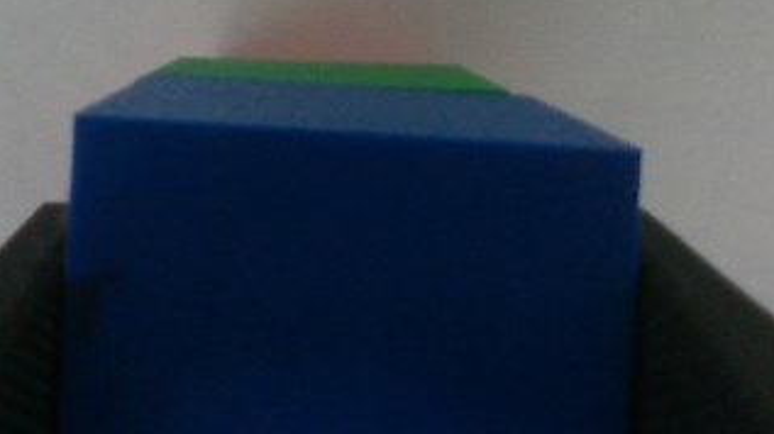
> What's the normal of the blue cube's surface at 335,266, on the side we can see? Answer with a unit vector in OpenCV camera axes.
(0.10, 0.13, -0.99)
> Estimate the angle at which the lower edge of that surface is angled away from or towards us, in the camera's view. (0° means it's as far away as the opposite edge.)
10° away
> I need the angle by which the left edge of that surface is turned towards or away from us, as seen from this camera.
3° towards
